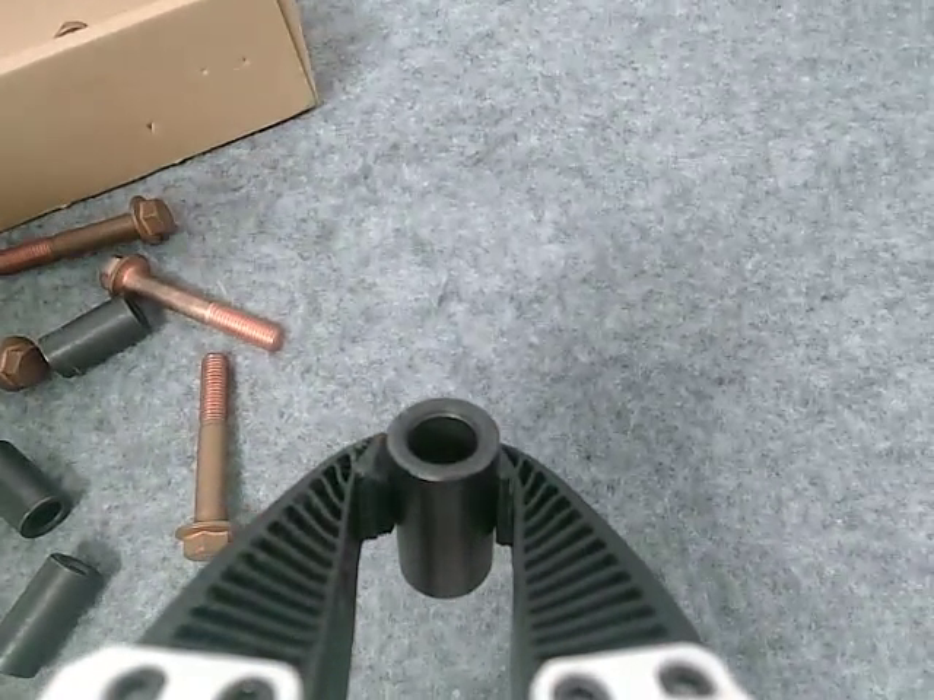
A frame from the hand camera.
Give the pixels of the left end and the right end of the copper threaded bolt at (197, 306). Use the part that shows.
(104, 266) and (282, 343)
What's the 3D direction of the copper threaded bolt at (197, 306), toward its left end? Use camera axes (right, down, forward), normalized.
[-0.91, -0.39, 0.13]
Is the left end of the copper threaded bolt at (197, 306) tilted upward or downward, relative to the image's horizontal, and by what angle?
24 degrees up
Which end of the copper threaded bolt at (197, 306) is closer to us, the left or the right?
right
